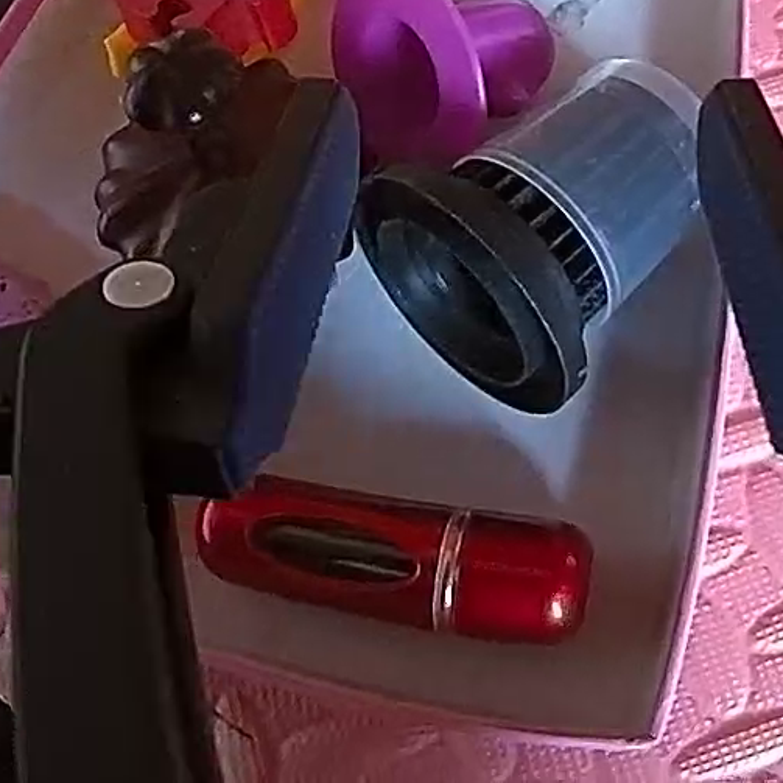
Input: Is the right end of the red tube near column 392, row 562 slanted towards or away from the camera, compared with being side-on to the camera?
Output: Towards.
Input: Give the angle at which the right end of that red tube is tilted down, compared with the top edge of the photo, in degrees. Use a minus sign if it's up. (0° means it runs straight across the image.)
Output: 12
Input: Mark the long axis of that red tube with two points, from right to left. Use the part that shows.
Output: column 587, row 595 and column 201, row 510
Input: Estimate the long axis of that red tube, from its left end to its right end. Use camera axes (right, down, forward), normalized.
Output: [0.95, 0.18, -0.26]
